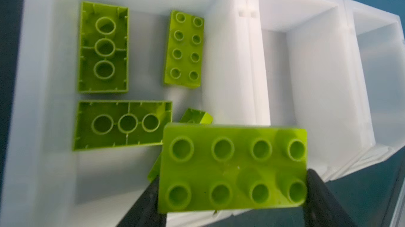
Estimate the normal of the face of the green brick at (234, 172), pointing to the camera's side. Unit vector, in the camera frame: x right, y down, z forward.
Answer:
x=0.04, y=0.08, z=-1.00
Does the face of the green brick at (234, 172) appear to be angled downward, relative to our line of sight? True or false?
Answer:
True
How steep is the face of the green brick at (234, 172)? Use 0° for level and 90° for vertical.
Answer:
17°
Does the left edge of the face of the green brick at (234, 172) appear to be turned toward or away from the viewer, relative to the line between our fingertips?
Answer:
Toward
